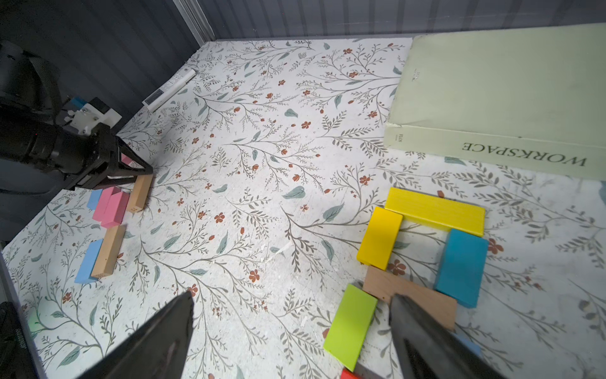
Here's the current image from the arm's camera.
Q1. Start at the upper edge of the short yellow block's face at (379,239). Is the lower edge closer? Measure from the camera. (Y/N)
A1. Y

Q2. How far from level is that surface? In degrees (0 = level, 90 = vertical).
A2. 0°

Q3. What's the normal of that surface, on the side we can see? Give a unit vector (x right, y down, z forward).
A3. [-0.26, -0.50, -0.82]

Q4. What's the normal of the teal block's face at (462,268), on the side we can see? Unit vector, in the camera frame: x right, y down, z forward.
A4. [-0.27, -0.50, -0.82]

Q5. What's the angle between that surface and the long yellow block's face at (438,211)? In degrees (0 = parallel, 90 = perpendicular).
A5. 1°

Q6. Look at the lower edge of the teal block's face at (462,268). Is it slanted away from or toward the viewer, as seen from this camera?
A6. toward

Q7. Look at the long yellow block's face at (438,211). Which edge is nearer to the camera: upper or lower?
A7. lower

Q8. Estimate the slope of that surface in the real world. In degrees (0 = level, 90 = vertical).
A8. 1°

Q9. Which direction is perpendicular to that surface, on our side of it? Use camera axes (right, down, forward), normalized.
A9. [-0.25, -0.51, -0.82]

